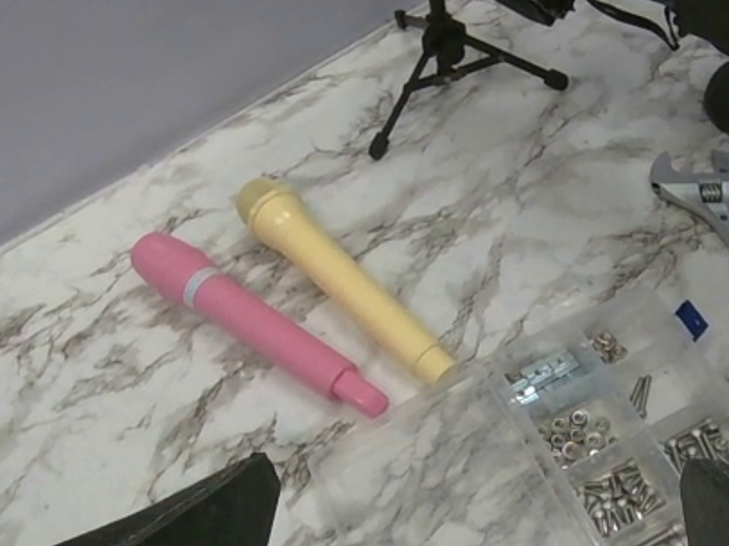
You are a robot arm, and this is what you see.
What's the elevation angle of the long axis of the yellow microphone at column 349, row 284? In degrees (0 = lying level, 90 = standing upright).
5 degrees

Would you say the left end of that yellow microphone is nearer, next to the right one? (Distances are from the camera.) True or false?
false

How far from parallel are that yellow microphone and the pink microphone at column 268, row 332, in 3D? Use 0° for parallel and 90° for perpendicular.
11 degrees

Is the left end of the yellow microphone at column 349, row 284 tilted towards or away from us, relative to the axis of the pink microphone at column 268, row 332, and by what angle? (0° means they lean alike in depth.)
away from us by 3 degrees

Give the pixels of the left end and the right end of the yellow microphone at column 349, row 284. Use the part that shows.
column 245, row 185 and column 444, row 374

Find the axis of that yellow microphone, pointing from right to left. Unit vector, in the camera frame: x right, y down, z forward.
(-0.63, -0.59, 0.50)

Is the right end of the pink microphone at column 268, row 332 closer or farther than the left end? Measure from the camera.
closer

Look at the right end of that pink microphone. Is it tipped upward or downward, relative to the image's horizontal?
downward

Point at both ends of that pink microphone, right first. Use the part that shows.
column 385, row 411 and column 137, row 243

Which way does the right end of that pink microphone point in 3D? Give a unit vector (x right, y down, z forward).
(0.76, 0.47, -0.44)

